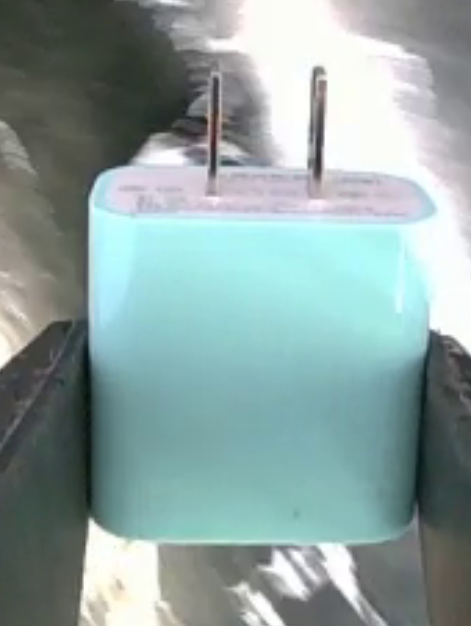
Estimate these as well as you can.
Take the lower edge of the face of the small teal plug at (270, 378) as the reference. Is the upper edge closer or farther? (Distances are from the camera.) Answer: closer
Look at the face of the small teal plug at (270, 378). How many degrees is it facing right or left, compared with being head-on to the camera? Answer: right by 2 degrees
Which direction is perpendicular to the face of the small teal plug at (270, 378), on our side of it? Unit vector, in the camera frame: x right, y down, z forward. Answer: (0.00, 0.31, -0.95)
